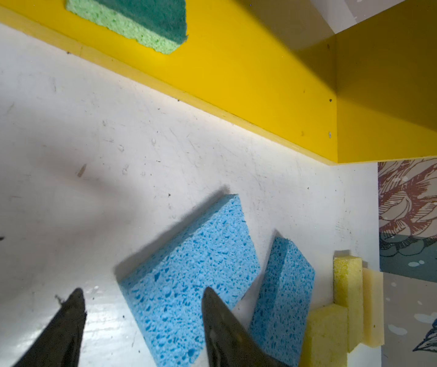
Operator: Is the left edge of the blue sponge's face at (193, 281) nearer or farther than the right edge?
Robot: Nearer.
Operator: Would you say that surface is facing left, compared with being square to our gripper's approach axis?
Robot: No.
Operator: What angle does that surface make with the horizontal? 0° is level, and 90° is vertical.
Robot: 2 degrees.
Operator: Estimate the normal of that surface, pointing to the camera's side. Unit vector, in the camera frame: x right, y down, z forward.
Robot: [0.80, -0.05, -0.60]
